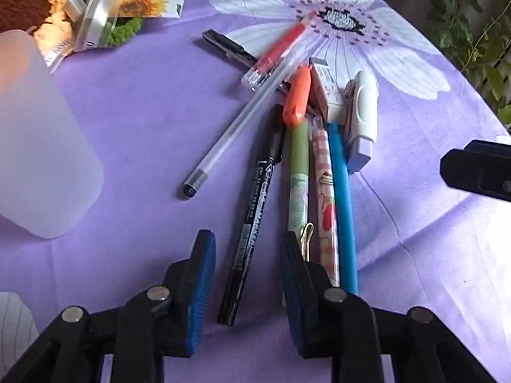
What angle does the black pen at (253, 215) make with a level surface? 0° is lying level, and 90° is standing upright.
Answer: 0 degrees
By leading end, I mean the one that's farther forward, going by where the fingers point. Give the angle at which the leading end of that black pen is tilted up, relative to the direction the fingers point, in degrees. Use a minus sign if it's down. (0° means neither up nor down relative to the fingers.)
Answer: 44
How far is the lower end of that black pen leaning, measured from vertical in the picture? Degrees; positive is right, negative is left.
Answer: -15
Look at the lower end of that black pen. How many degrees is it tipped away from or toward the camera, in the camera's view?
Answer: 24 degrees toward
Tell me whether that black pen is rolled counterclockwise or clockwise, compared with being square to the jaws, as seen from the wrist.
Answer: clockwise
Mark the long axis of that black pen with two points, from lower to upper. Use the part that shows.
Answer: (224, 324) and (281, 105)
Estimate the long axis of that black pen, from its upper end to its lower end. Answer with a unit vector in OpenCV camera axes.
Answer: (-0.23, 0.87, -0.43)
